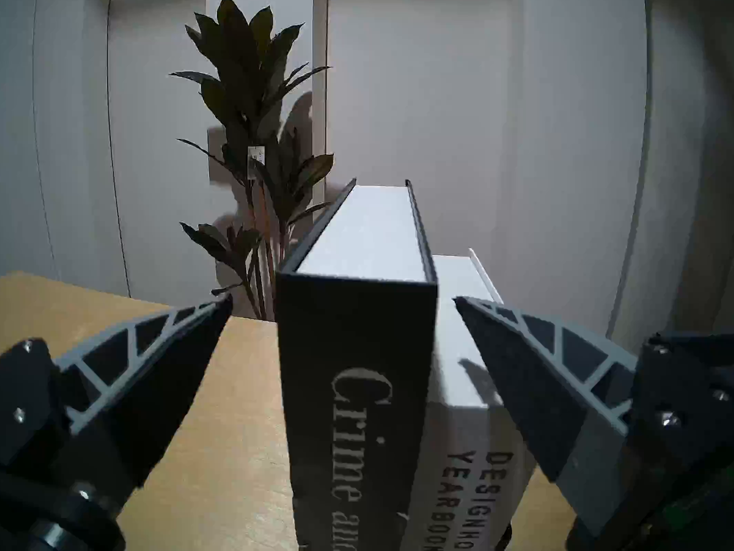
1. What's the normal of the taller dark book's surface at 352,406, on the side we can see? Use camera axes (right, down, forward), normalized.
[-0.06, 0.41, -0.91]
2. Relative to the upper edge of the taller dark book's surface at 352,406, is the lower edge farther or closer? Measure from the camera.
Farther
